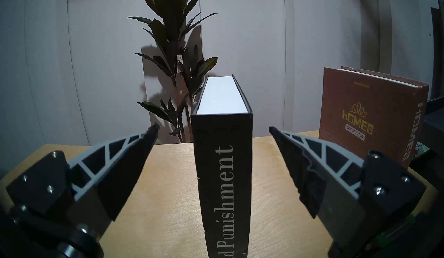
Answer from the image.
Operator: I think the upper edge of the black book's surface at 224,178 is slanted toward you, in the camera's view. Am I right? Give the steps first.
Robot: Normal (right, down, forward): (0.01, 0.45, -0.89)
Result: Yep
